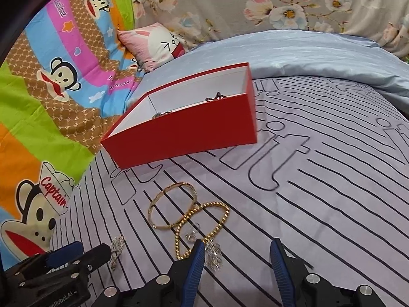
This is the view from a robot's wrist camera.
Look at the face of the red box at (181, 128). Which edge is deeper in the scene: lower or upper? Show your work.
Normal (right, down, forward): (-0.16, 0.67, -0.73)
Result: the lower edge

